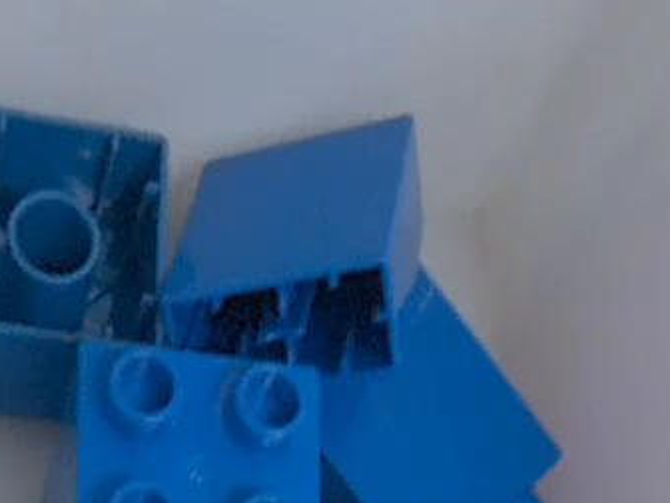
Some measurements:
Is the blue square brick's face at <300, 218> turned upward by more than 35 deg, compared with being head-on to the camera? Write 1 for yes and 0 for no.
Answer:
1
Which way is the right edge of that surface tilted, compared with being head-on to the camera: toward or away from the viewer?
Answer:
Toward.
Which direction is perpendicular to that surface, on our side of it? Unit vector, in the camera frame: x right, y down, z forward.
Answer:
[-0.16, -0.82, -0.55]
